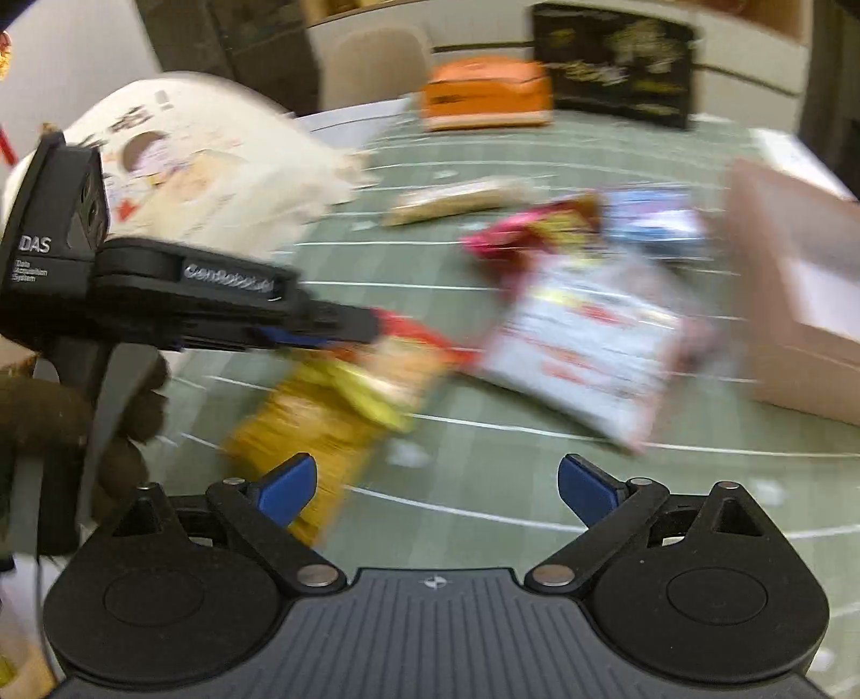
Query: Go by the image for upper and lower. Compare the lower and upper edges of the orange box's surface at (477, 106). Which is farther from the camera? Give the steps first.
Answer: Normal (right, down, forward): [-0.21, 0.72, -0.66]
Result: Lower
